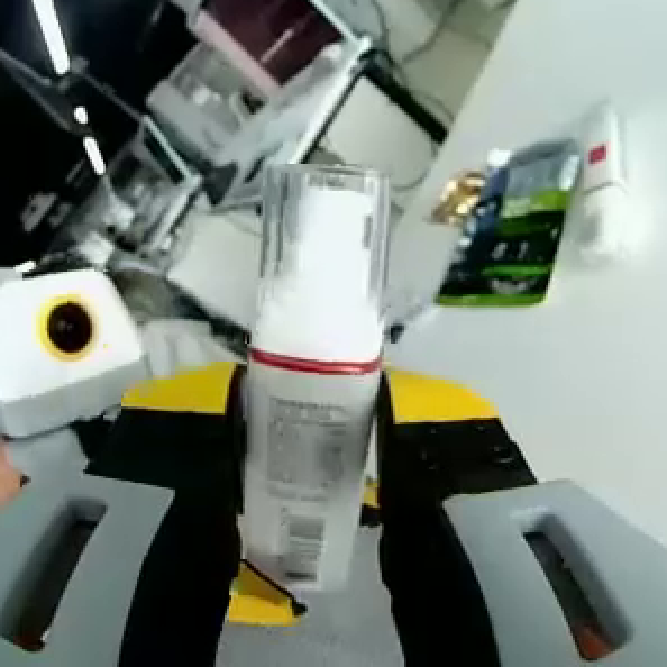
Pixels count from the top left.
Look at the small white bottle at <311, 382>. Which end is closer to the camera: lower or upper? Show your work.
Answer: Ends: upper <328, 167>; lower <291, 591>
Axis, lower to upper (right, down, forward): (0.08, -0.95, -0.31)
Result: The upper end.
